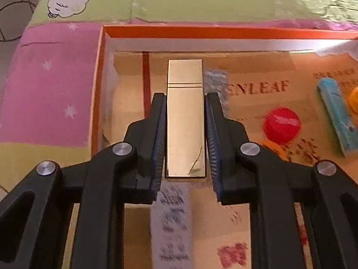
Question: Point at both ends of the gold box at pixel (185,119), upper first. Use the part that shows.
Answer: (182,59) and (188,178)

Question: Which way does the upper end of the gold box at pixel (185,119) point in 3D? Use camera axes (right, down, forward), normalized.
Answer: [-0.03, -0.96, 0.28]

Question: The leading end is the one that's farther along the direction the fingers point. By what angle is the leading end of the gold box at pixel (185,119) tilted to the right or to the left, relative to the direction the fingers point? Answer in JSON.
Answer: {"direction": "left", "degrees": 3}

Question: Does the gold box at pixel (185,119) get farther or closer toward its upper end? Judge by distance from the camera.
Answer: farther

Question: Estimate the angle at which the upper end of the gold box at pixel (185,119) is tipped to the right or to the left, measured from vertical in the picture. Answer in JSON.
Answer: {"direction": "left", "degrees": 3}

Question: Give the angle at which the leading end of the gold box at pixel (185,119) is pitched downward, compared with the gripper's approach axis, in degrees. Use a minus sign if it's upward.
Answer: -36

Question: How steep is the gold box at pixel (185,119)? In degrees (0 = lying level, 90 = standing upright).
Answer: 5°

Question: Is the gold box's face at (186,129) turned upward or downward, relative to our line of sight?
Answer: up

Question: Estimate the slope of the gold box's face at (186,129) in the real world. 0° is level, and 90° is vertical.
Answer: 9°

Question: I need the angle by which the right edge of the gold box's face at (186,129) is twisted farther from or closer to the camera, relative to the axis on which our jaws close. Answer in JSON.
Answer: {"direction": "farther", "degrees": 1}

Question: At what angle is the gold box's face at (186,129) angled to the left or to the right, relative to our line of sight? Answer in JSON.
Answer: {"direction": "right", "degrees": 2}

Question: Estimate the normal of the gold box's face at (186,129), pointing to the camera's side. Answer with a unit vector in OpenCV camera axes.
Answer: [0.00, -0.27, -0.96]

